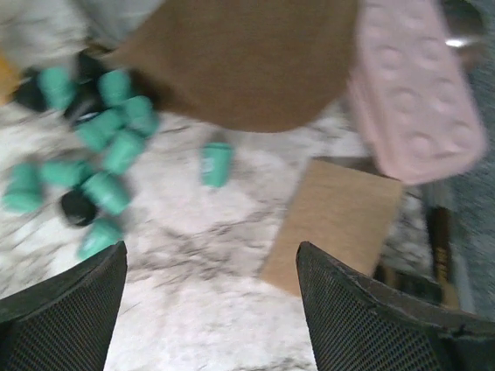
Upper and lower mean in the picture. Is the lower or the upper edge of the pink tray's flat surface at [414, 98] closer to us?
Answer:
lower
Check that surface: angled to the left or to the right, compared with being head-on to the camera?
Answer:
right
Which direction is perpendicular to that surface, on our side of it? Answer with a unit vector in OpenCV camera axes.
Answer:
x=0.17, y=-0.20, z=-0.97
